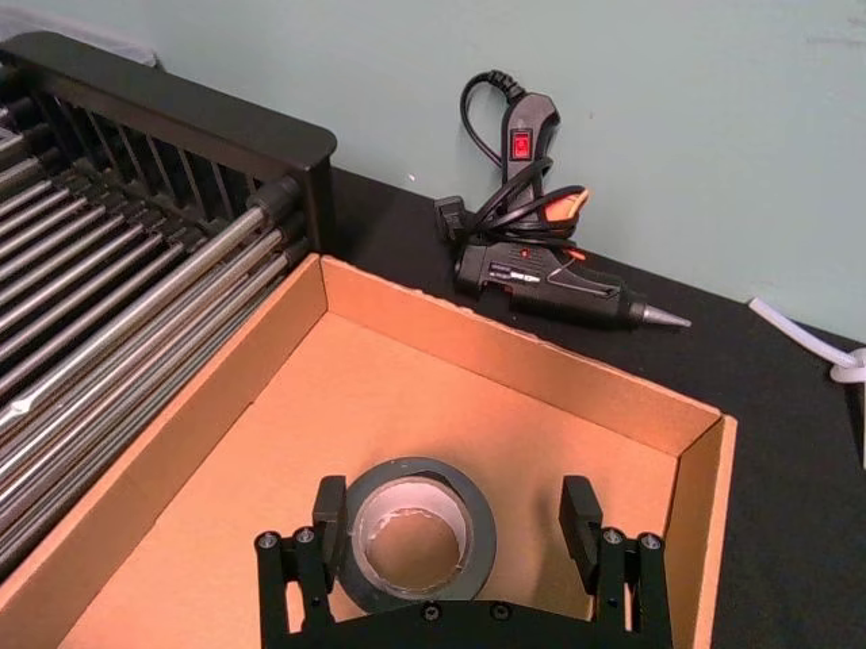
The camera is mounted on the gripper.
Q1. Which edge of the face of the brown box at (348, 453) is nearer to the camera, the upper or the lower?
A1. Lower

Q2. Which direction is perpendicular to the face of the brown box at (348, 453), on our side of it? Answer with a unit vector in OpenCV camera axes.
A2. [0.03, -0.64, -0.76]

